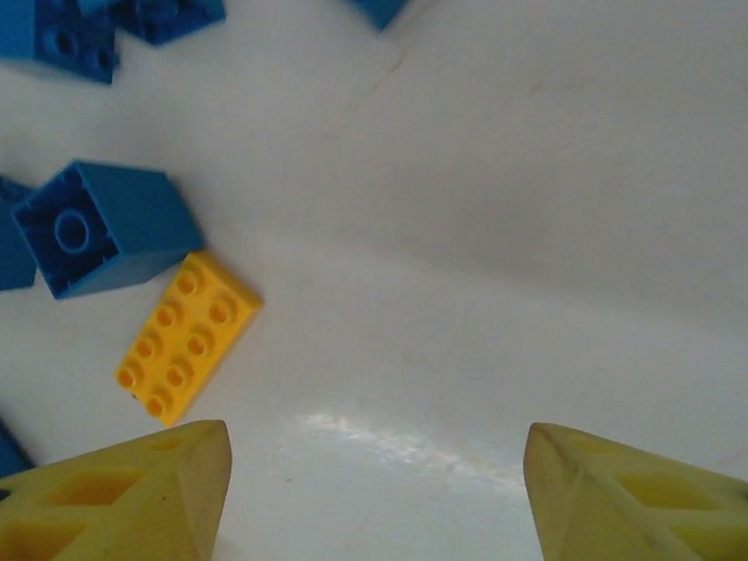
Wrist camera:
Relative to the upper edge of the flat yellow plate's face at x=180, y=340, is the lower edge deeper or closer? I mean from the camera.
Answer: Deeper.
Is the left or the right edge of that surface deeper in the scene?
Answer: The left edge.
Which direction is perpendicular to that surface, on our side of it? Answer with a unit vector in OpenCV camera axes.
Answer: [-0.26, 0.14, -0.96]
